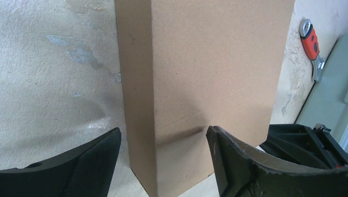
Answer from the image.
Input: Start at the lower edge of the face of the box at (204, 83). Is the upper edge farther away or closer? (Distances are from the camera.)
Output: Closer
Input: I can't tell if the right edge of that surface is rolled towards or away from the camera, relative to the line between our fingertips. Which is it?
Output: Away
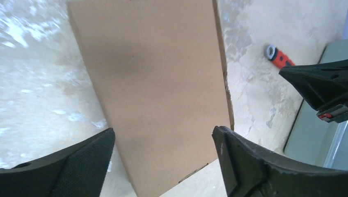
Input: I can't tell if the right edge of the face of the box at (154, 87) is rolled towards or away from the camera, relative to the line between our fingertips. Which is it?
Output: Away
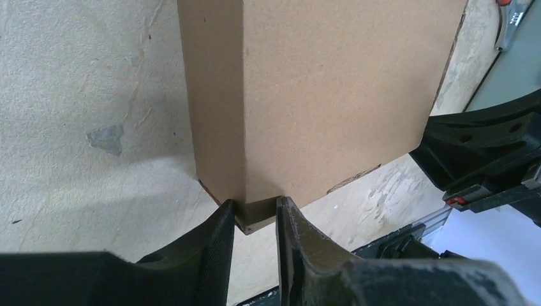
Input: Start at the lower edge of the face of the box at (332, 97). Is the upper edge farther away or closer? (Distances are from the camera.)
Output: Closer
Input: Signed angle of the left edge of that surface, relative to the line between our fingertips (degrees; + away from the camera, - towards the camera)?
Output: -37
